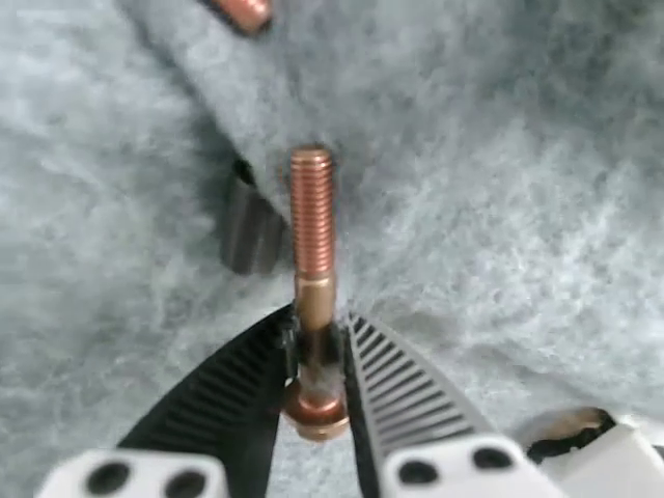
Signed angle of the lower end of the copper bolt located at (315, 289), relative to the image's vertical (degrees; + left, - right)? -3
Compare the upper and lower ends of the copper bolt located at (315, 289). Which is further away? lower
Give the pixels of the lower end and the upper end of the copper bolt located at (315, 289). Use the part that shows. (322, 440) and (308, 146)
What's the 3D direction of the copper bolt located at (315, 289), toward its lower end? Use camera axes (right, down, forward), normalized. (0.04, 0.98, 0.20)
